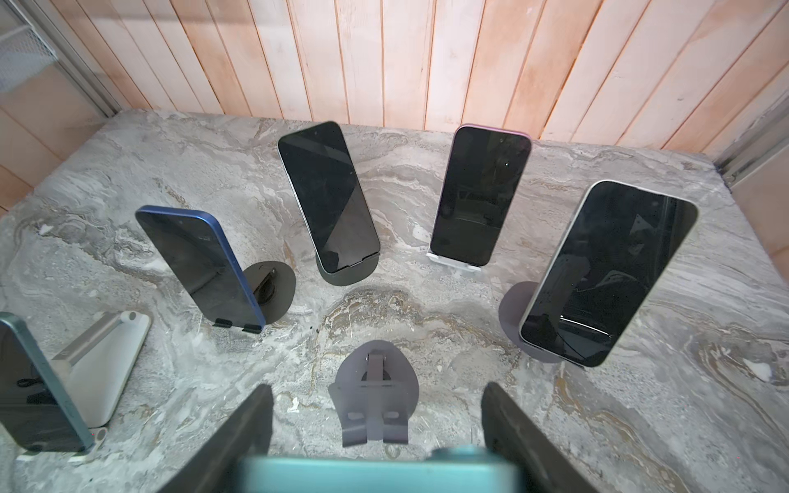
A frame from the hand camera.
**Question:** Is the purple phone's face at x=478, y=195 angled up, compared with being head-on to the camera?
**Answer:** nope

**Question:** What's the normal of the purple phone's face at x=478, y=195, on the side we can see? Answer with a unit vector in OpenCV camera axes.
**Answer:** [-0.26, 0.55, -0.79]

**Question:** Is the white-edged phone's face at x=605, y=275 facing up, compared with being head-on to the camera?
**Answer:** nope

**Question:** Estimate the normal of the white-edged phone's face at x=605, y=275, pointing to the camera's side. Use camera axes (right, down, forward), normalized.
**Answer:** [-0.29, 0.28, -0.91]

